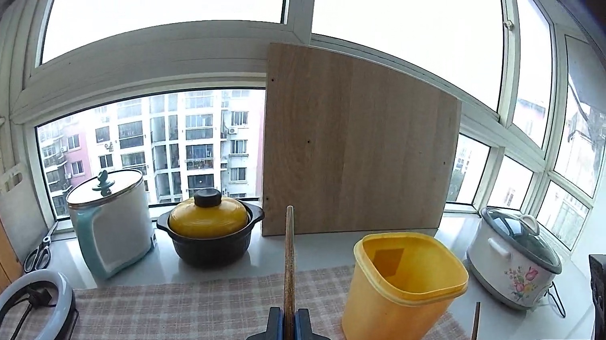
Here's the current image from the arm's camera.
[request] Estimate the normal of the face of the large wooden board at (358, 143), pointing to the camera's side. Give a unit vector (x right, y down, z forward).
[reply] x=0.31, y=0.19, z=-0.93
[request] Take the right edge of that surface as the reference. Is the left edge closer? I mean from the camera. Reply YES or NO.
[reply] YES
